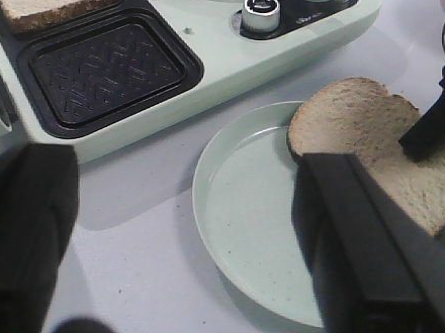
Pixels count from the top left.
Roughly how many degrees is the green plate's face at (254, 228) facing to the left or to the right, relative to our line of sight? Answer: 6 deg to the right
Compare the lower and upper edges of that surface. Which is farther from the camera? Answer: The upper edge
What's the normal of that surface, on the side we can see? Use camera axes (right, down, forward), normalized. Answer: (0.04, -0.59, -0.81)
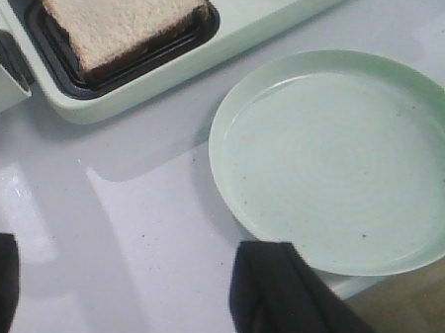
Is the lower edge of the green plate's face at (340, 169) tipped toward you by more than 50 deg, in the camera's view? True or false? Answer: False
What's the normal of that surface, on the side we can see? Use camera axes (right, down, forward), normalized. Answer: (0.02, -0.46, -0.89)
